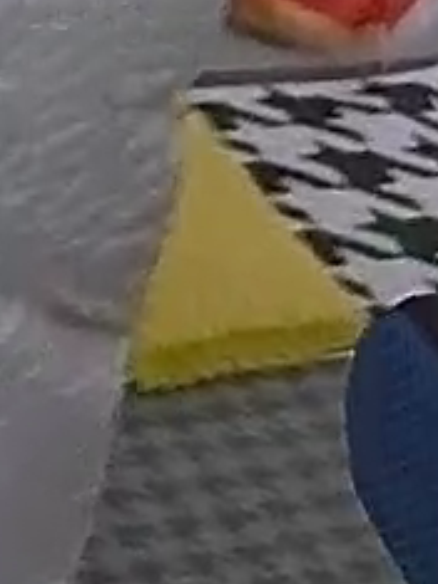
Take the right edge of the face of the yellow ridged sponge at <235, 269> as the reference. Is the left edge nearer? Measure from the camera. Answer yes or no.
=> yes
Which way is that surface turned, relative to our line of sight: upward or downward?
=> up
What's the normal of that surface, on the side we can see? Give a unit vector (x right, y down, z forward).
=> x=0.23, y=-0.79, z=-0.57
